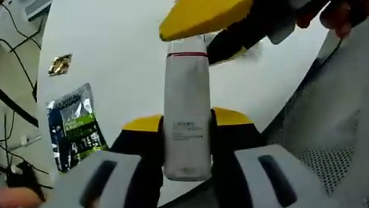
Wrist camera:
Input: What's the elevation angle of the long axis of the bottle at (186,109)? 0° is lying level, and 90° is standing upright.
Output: 17 degrees
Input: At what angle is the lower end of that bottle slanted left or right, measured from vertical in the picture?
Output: Right by 2 degrees
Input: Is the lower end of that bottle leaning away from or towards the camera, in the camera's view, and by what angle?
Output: Towards by 7 degrees
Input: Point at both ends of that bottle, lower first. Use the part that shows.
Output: (190,180) and (184,36)
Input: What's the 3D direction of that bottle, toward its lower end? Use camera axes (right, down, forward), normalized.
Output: [0.03, 0.99, -0.13]
